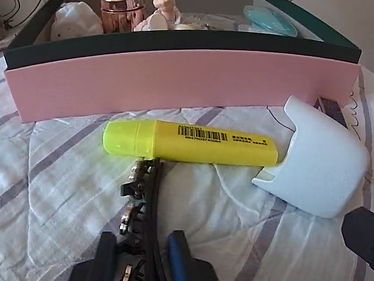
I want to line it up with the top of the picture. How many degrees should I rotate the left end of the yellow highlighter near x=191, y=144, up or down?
Turn it down by 6 degrees

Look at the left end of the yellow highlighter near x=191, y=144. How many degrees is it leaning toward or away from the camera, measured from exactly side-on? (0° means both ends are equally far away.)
Toward by 7 degrees

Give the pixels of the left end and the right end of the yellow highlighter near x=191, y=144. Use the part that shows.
x=103, y=136 and x=278, y=154

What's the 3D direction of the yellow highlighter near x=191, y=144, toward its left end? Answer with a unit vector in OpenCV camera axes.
x=-0.99, y=-0.10, z=-0.10

